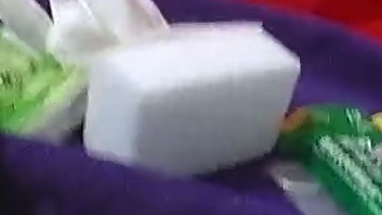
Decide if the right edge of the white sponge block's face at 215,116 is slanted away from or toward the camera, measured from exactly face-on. away from the camera
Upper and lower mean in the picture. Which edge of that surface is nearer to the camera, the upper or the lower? the upper edge
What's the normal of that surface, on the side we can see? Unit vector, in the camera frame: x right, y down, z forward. (0.63, 0.47, -0.62)
